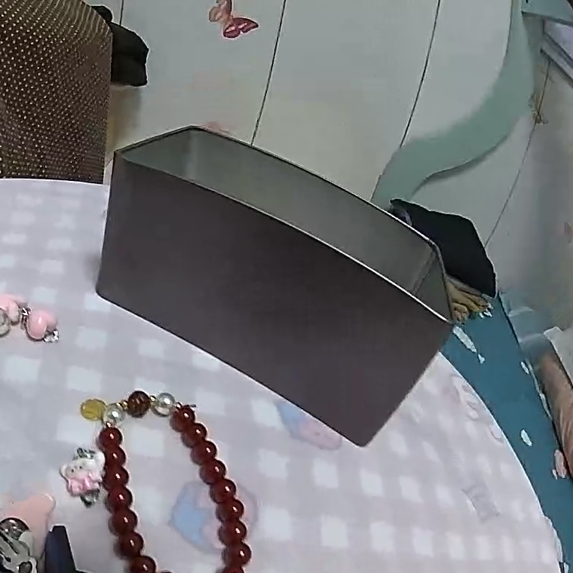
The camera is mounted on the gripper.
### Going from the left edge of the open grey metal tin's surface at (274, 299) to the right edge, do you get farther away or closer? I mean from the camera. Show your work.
Normal (right, down, forward): x=-0.22, y=0.40, z=-0.89
Result: closer

